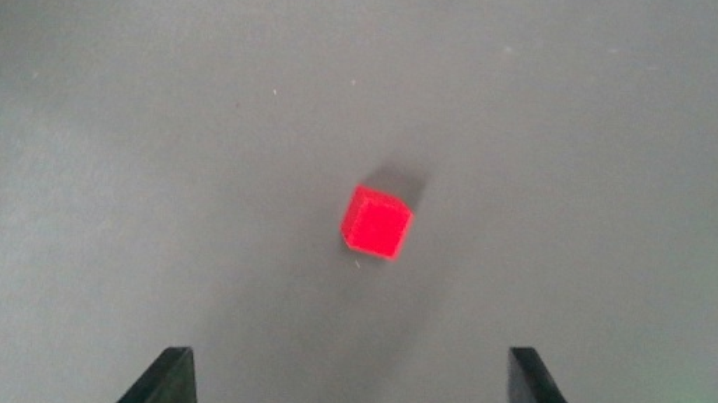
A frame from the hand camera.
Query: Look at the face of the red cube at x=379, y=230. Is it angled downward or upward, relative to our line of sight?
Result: Down
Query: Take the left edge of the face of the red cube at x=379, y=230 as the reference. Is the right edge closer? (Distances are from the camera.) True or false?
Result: False
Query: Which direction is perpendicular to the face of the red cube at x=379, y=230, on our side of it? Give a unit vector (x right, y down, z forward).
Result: [0.13, 0.30, -0.94]
